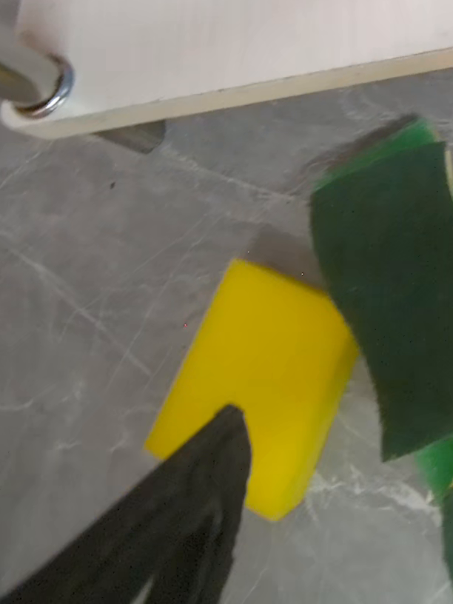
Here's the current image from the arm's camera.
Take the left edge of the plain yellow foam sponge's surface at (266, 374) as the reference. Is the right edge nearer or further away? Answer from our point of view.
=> nearer
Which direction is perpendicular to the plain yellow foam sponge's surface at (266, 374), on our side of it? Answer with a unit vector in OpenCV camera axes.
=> x=-0.55, y=-0.06, z=-0.83
